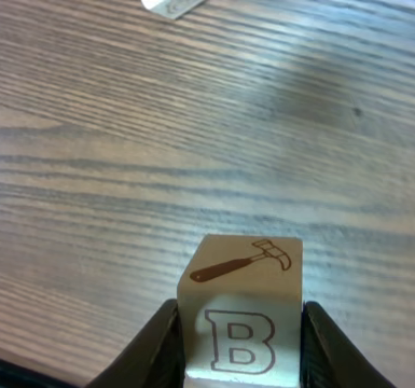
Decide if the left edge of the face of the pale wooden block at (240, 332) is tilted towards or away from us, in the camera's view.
Away.
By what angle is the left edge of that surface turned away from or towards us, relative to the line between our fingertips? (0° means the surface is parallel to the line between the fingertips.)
Away by 6 degrees.
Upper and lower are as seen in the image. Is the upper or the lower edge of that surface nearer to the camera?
Upper.
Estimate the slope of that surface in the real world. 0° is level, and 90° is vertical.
6 degrees.
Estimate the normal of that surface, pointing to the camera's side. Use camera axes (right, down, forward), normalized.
[-0.20, 0.30, -0.93]
